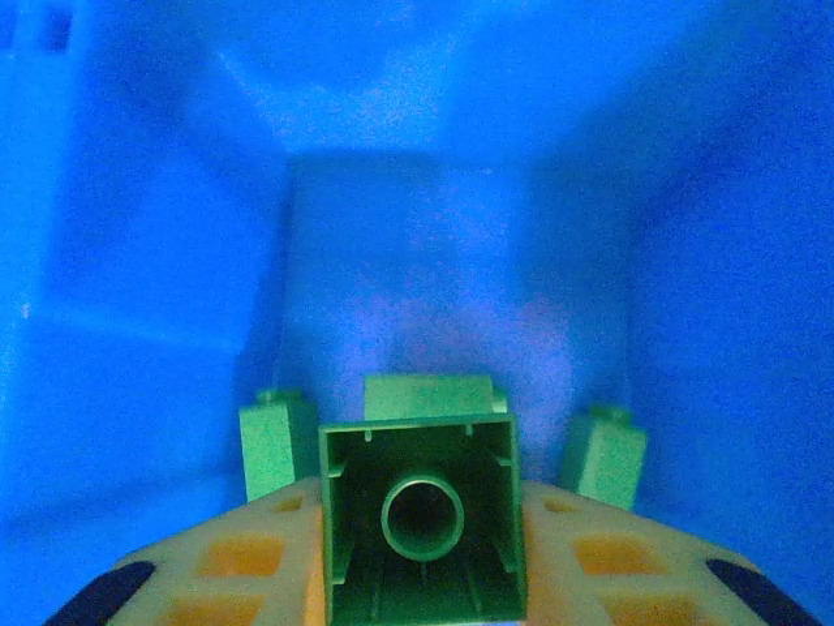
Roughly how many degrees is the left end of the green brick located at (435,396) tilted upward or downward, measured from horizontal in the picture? 3° down
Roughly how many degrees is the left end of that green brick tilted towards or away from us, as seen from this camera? 3° towards
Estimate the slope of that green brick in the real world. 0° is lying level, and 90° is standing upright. 6°
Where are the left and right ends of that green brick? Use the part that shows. (365,400) and (506,392)
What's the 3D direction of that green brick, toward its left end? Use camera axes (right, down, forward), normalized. [-1.00, 0.05, -0.02]
